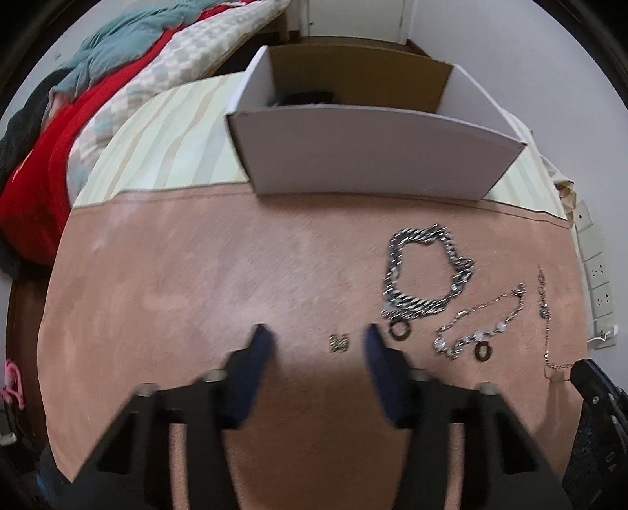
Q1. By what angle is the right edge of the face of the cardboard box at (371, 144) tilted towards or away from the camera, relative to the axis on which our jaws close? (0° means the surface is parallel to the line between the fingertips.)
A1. Away from the camera by 1°

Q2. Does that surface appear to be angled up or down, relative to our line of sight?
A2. Down

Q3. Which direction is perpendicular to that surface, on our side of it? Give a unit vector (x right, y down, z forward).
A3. x=0.02, y=0.92, z=-0.39

